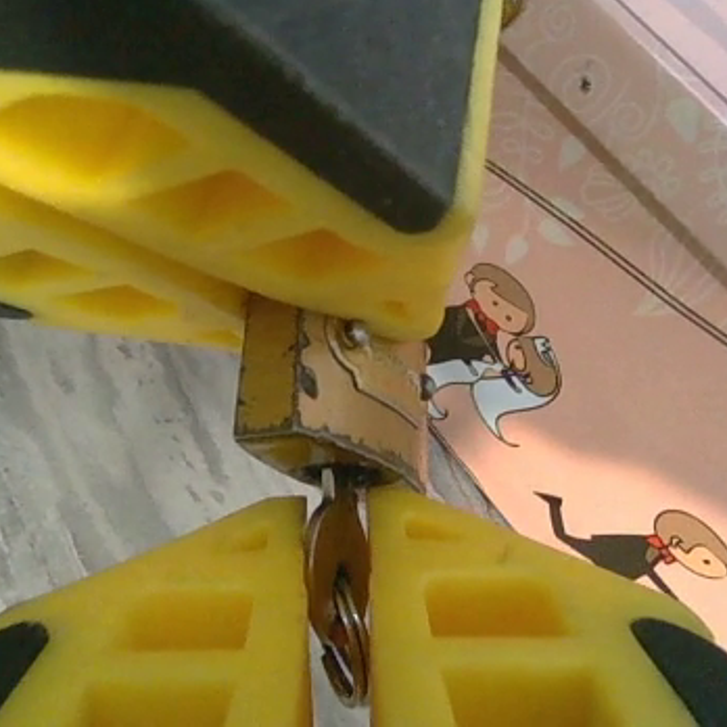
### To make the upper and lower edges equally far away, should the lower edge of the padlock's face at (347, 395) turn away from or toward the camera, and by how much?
turn it 5° away from the camera

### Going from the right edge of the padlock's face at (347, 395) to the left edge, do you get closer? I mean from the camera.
yes

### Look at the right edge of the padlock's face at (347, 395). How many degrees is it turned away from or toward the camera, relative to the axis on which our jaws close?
47° away from the camera

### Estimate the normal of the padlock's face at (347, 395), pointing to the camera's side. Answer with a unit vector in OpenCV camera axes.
[0.75, -0.08, -0.65]

